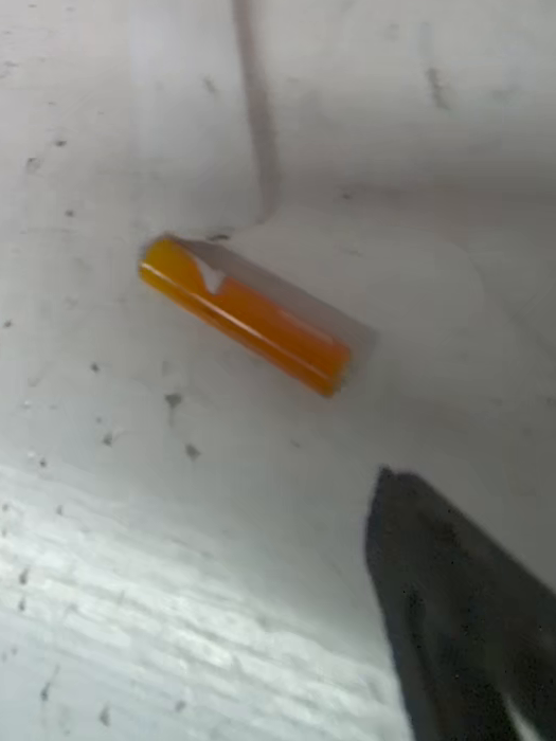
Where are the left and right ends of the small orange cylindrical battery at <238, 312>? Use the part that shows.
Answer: <143, 254> and <344, 377>
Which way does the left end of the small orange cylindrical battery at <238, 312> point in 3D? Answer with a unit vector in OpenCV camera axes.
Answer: (-0.87, -0.49, 0.11)
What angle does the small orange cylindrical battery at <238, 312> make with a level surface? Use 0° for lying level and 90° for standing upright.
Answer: 1°.
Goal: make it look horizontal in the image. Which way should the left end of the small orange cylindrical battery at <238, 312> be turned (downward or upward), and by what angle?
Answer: Turn it downward by 31°.
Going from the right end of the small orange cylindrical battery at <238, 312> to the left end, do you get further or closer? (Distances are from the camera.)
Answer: Further.
